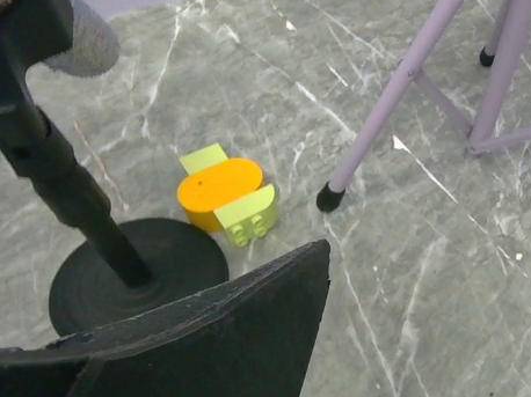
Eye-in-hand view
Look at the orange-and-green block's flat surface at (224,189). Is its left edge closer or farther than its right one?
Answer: Farther.
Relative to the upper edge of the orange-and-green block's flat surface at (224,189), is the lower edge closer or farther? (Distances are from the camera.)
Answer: Closer.
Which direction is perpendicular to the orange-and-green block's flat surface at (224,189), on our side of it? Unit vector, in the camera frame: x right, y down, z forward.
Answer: (-0.13, -0.53, -0.84)
